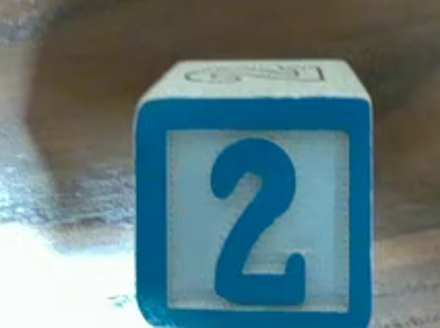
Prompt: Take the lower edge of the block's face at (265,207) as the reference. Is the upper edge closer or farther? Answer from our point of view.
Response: closer

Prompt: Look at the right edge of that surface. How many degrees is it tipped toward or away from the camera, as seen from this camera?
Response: toward by 1 degree

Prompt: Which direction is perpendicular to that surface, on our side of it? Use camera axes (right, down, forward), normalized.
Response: x=-0.09, y=0.27, z=-0.96

